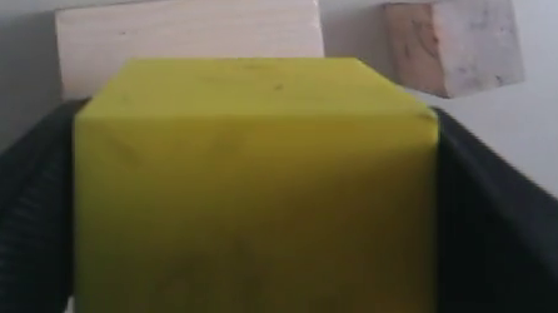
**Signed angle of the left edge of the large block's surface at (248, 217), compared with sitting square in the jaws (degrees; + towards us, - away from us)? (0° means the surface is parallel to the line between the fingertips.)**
4

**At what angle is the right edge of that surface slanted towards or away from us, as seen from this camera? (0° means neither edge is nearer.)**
away from us by 4 deg

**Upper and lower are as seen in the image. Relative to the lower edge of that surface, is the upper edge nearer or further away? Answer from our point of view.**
nearer

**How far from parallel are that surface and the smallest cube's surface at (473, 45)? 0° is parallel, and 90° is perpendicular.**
12 deg

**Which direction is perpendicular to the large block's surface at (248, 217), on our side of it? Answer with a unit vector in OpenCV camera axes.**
x=0.12, y=0.22, z=-0.97

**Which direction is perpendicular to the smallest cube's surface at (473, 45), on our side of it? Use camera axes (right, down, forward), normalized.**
x=0.32, y=0.21, z=-0.93

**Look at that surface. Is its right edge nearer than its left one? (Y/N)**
N

